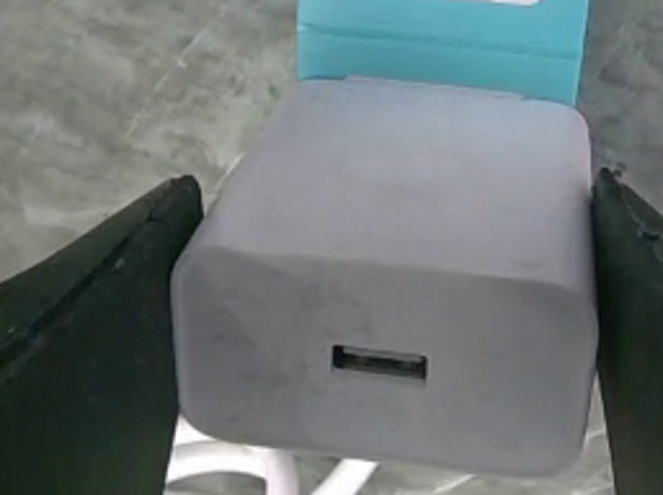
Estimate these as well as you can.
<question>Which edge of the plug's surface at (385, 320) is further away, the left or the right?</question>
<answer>The left edge</answer>
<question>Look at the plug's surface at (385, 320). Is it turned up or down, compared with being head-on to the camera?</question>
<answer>Down</answer>
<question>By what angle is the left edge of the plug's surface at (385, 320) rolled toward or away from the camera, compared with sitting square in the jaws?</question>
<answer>Away from the camera by 6 degrees</answer>
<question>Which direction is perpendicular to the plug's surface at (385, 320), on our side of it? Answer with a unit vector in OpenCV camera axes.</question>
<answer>(-0.20, 0.48, -0.86)</answer>
